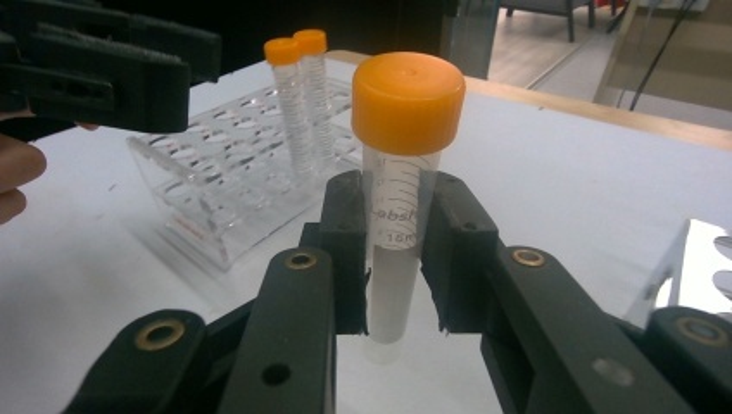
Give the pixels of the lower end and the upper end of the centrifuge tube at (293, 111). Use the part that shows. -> (305, 177) and (280, 38)
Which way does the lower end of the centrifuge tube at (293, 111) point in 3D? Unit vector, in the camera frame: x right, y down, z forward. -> (0.04, 0.75, 0.66)
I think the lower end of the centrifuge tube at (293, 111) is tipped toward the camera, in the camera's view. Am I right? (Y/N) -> N
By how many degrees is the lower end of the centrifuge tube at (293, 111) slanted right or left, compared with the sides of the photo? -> Right by 10 deg.
